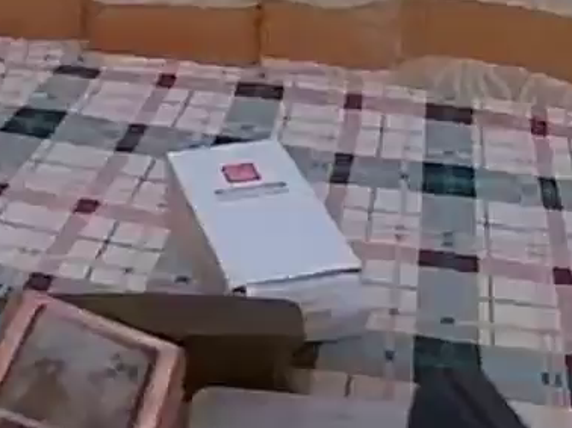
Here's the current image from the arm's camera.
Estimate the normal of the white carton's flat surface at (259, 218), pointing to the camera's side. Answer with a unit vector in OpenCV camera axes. (0.10, -0.83, -0.55)
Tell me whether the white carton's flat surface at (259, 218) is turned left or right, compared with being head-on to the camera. Right
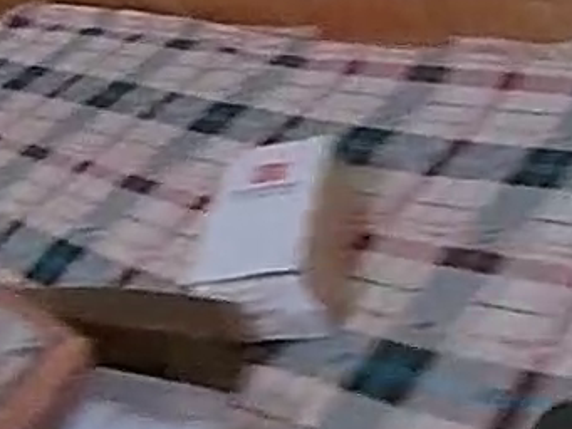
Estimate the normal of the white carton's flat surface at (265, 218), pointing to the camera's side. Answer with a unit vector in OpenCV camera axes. (-0.29, -0.80, -0.52)
